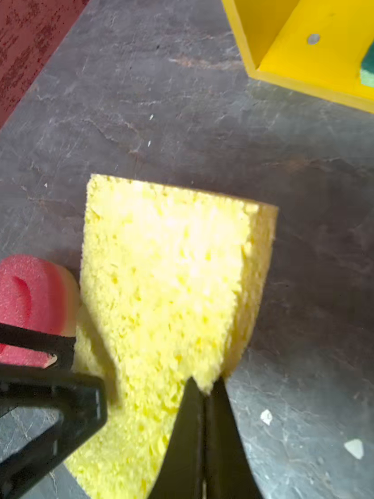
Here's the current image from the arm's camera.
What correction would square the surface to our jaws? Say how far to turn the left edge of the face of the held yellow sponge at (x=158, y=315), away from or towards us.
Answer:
Turn it towards us by 39°
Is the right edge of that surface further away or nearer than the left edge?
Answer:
Nearer
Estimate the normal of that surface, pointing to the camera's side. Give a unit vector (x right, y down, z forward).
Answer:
[-0.65, 0.05, -0.76]
